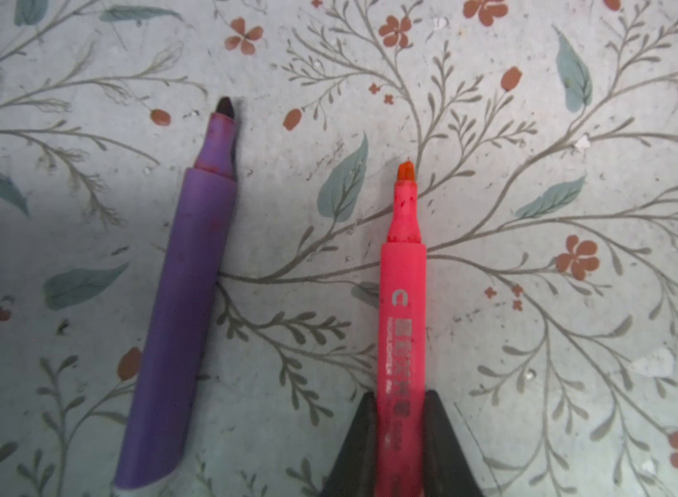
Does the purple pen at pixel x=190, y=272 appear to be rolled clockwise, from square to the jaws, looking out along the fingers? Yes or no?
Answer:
Yes.
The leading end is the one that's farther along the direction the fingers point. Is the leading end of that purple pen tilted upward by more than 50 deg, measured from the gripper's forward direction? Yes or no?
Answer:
Yes.
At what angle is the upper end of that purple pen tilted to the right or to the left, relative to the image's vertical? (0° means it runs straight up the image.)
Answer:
Right by 13 deg.
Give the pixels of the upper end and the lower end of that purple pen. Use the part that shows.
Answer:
x=230, y=98 and x=141, y=488
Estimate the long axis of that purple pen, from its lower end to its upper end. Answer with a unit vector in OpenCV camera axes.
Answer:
[0.20, -0.98, 0.03]
